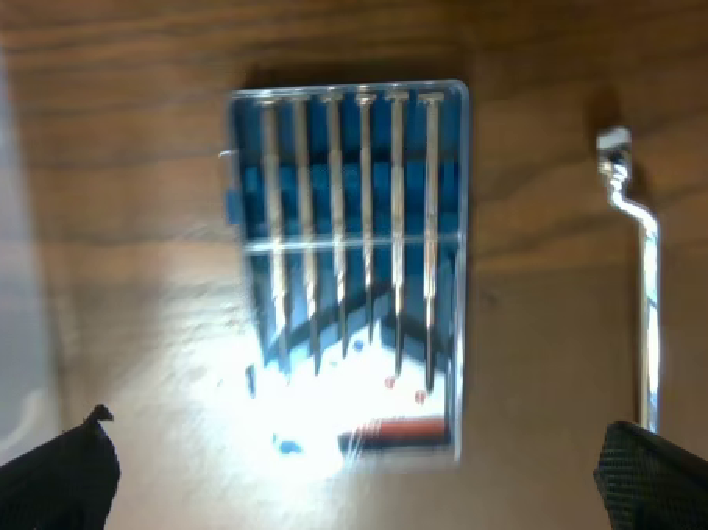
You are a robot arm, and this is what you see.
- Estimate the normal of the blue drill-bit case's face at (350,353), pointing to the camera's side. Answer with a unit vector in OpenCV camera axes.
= (0.01, 0.36, -0.93)
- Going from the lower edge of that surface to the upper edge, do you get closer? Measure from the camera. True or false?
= True
